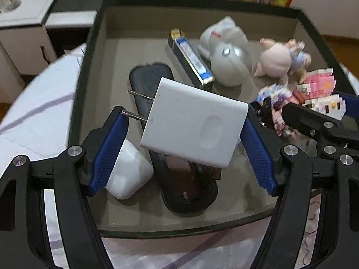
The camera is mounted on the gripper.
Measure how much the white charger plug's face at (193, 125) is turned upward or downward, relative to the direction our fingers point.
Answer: 24° up
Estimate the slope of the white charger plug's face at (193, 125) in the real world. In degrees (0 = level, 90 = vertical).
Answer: 34°
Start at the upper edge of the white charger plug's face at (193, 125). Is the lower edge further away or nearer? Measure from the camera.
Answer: further away
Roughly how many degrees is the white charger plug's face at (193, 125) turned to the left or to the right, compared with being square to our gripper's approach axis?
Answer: 2° right
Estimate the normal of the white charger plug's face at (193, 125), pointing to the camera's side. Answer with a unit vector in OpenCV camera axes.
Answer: x=0.04, y=0.22, z=-0.97
